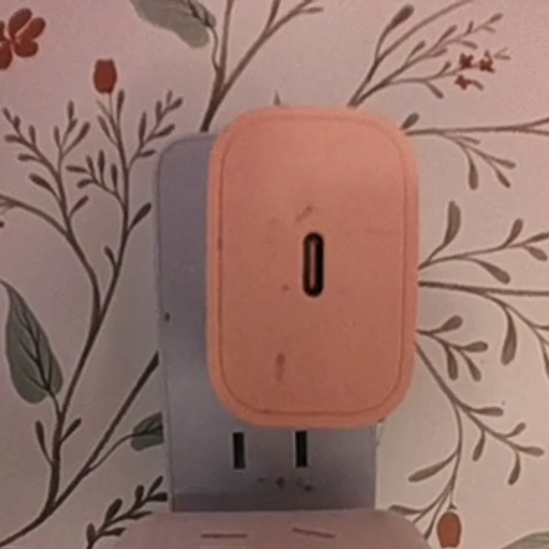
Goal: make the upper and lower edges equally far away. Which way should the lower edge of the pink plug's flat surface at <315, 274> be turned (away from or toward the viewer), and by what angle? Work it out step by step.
Normal (right, down, forward): (-0.02, -0.02, -1.00)
Result: Turn it 1 deg away from the viewer.

